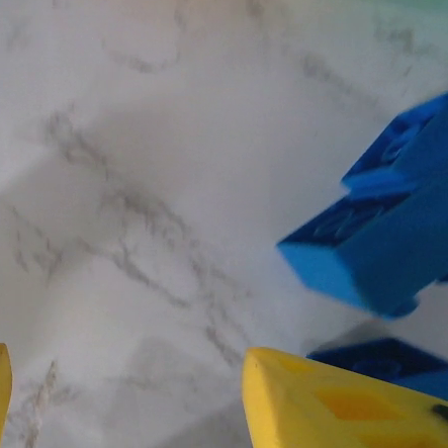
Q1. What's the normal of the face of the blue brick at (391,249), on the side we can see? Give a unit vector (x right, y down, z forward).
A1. (0.17, -0.02, -0.99)

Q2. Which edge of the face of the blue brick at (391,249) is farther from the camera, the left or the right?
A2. right

